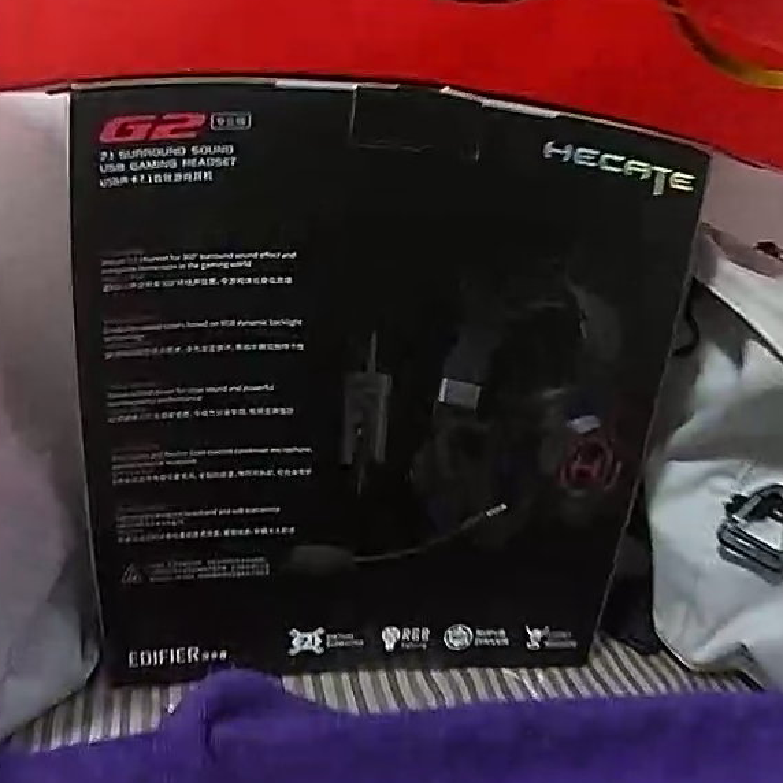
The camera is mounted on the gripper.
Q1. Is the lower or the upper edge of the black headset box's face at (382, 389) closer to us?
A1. The upper edge

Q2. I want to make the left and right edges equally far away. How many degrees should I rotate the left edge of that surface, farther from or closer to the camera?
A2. Turn it farther from the camera by 12 degrees

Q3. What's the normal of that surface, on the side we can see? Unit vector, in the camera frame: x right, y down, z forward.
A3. x=0.21, y=0.31, z=-0.93

